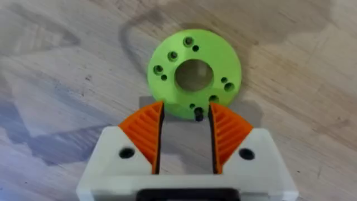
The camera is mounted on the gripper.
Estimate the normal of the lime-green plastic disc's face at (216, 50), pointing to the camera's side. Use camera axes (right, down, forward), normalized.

x=-0.05, y=0.41, z=-0.91

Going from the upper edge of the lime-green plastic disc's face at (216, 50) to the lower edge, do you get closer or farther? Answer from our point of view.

Farther

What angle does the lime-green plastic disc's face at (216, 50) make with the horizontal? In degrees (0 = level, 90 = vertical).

3°

